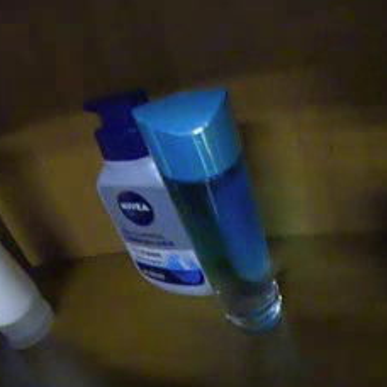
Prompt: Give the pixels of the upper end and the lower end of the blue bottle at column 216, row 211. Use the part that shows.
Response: column 177, row 92 and column 262, row 331

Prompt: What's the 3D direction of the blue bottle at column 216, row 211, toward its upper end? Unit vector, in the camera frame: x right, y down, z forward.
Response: [-0.28, -0.78, -0.56]

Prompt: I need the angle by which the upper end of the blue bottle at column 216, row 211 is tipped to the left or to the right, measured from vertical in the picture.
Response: to the left by 20°

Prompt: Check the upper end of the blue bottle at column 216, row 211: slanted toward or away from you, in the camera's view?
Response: toward me

